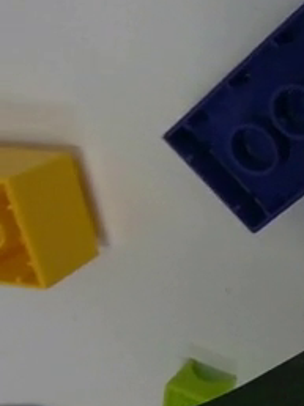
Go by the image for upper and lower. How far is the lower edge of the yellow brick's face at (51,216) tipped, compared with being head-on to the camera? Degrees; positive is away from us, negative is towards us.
4
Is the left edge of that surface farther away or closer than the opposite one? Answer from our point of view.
closer
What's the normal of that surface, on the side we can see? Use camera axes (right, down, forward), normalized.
[0.78, 0.04, -0.63]
